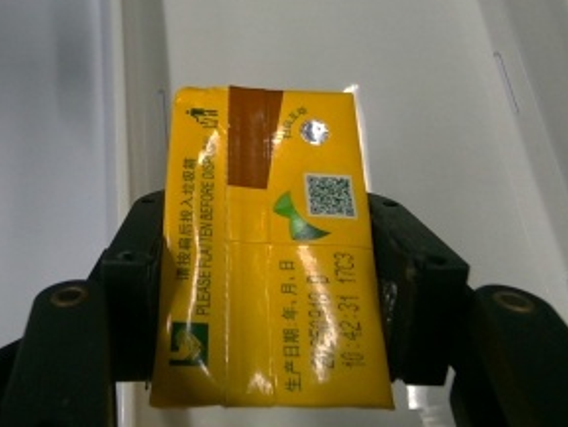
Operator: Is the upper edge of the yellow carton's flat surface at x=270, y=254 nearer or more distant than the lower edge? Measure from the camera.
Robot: More distant
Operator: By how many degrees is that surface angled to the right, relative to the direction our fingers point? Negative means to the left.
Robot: 2
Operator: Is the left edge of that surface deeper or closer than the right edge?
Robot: Closer
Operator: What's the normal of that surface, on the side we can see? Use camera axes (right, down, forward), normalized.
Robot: [0.17, -0.31, -0.94]
